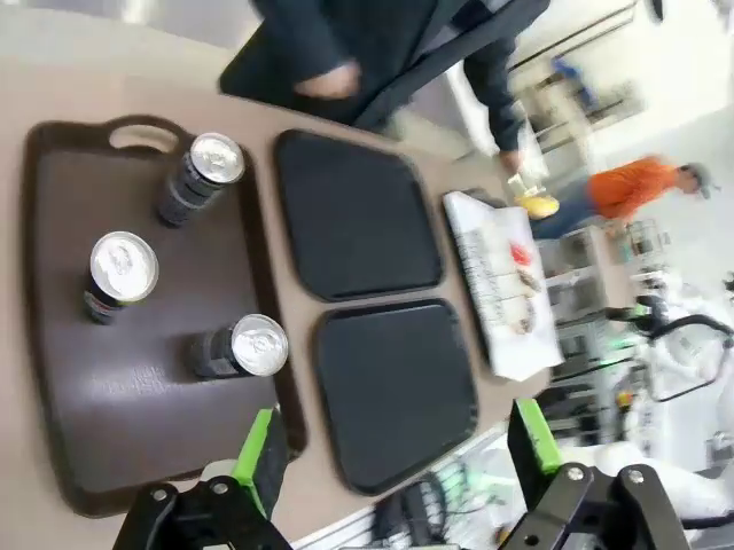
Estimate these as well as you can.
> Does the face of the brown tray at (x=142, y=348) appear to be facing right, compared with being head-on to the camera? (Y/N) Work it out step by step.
Normal (right, down, forward): [0.67, -0.25, -0.70]
Result: Y
